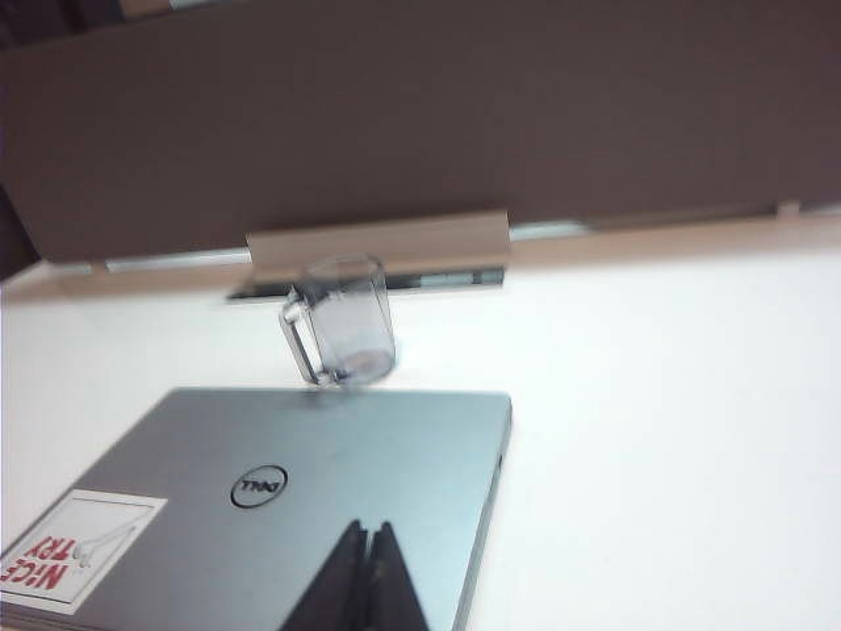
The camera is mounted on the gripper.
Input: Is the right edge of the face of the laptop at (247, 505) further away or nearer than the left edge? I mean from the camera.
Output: nearer
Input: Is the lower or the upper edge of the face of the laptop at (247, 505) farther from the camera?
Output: the upper edge
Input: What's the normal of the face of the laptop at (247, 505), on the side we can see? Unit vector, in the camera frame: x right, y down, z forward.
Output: x=-0.18, y=-0.87, z=-0.47
